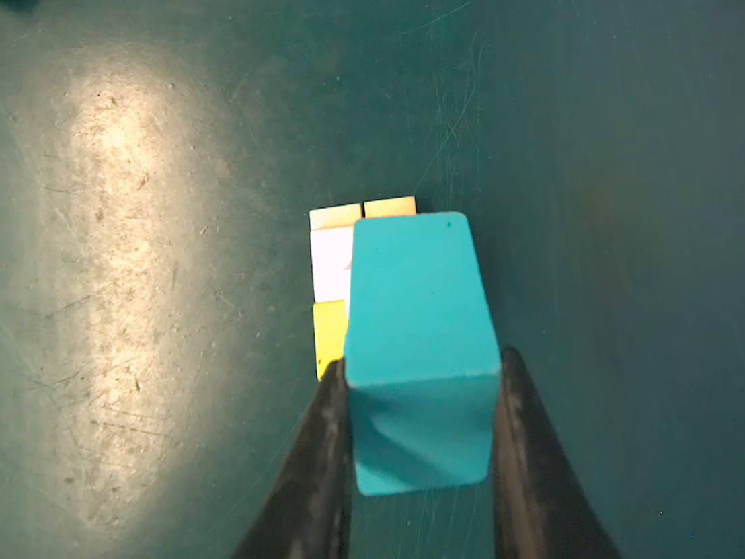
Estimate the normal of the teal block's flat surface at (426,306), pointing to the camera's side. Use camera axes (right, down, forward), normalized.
(-0.13, -0.72, -0.68)
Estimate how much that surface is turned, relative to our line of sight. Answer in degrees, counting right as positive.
-5
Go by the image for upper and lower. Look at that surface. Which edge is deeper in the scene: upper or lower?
Upper
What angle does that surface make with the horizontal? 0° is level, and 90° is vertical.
56°
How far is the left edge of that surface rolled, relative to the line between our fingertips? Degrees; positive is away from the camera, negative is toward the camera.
5
